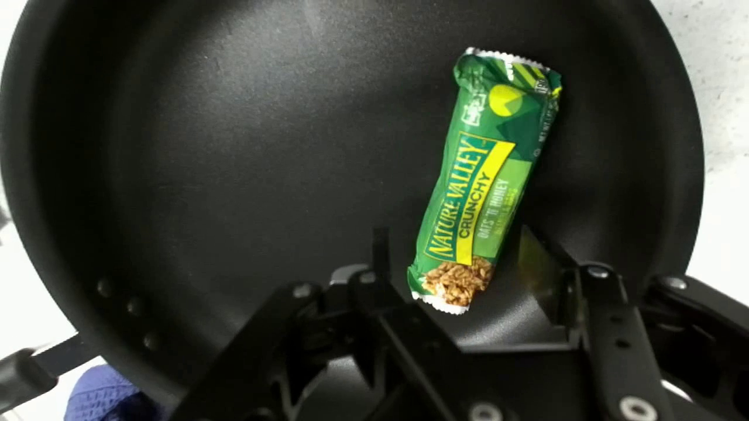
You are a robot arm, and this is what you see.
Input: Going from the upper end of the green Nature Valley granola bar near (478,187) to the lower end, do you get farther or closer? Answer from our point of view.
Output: farther
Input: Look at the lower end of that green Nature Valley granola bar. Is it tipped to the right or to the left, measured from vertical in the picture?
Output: left
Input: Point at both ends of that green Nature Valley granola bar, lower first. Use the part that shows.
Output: (438,309) and (521,57)
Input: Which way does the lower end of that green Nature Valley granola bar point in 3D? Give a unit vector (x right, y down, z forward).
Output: [-0.18, 0.87, 0.47]
